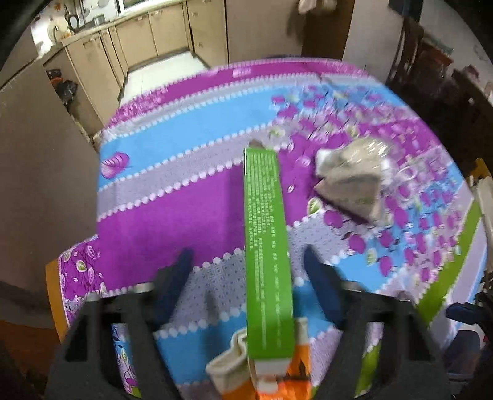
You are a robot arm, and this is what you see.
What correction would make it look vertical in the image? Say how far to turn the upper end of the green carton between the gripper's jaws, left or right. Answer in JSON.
{"turn": "right", "degrees": 4}

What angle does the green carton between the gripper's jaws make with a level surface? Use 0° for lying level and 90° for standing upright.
8 deg

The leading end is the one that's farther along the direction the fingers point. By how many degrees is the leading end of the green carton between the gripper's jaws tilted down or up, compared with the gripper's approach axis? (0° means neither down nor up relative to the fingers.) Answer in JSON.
{"direction": "up", "degrees": 41}

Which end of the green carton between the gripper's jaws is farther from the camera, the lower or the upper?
The upper end

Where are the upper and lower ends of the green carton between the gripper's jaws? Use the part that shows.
259,146 and 273,374

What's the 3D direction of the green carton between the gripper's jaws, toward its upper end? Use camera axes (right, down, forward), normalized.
x=-0.02, y=-0.82, z=0.57

